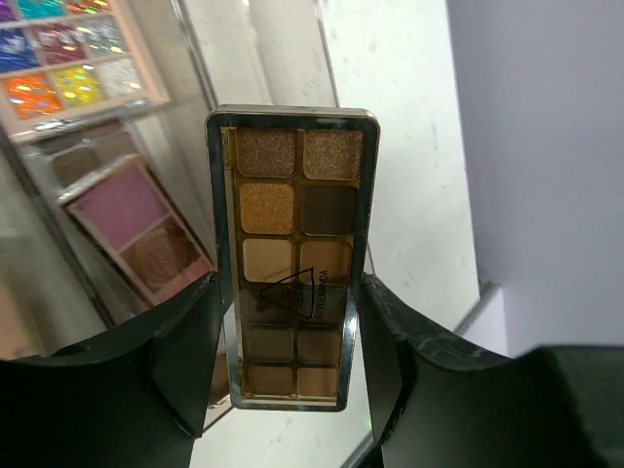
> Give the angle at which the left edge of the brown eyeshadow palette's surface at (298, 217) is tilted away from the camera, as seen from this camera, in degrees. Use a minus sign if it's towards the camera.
0
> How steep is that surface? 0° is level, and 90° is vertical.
42°
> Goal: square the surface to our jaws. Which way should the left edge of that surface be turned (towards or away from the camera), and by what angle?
turn it 2° away from the camera
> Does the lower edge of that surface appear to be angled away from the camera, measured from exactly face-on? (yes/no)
yes
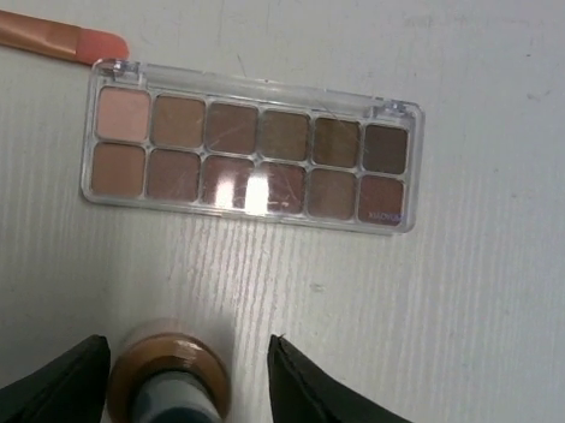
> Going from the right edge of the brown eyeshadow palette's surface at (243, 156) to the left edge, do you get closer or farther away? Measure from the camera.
closer
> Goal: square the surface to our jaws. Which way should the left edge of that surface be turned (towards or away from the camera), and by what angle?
turn it 6° away from the camera
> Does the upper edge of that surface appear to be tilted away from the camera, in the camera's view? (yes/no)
yes
